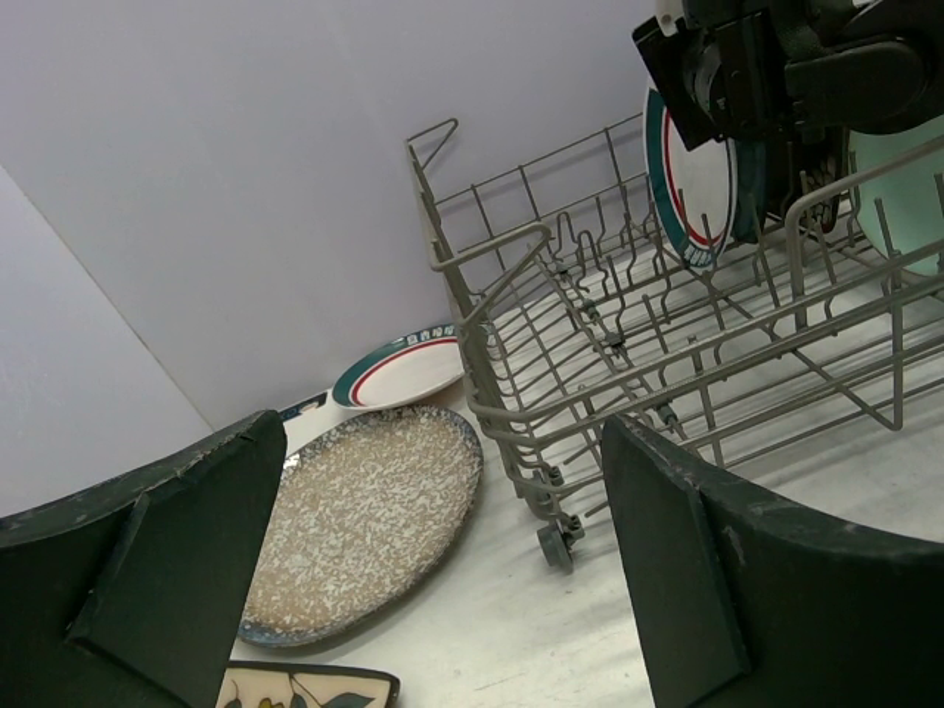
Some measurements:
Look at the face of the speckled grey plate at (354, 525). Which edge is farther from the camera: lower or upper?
The upper edge
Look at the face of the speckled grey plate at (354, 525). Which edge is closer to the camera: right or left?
The right edge
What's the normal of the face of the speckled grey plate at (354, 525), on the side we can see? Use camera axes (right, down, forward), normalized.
(-0.39, -0.79, -0.47)
